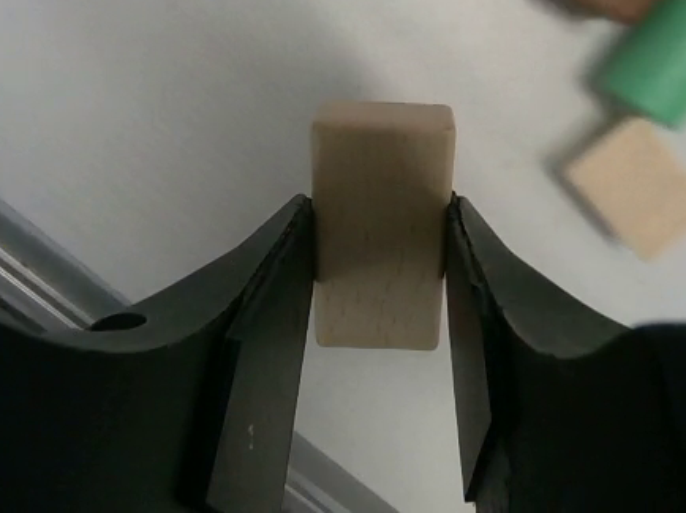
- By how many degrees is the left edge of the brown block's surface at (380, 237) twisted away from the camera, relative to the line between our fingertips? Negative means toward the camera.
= 2
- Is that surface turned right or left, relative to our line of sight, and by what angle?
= 5° left
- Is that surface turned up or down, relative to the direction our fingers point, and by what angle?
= 30° up
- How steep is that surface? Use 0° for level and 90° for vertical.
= 6°
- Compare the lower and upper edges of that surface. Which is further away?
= lower
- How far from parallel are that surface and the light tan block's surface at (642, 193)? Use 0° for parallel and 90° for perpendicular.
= 7°
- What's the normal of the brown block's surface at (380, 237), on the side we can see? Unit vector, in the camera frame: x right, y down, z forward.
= [-0.12, 0.51, -0.85]
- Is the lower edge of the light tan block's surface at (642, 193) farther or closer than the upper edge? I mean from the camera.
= farther
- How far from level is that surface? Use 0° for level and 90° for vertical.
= 2°
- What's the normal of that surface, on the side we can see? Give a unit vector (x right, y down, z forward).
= [-0.07, 0.41, -0.91]
